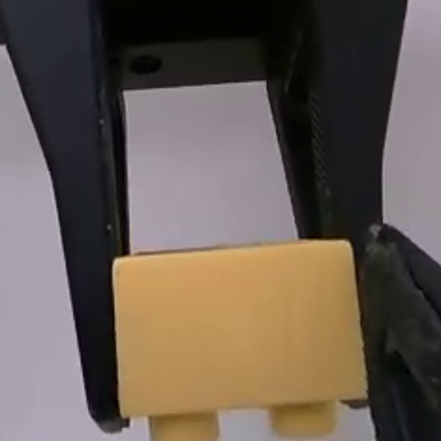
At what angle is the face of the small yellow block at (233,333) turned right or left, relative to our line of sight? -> 4 degrees right.
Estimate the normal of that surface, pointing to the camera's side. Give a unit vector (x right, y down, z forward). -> x=0.05, y=0.04, z=-1.00
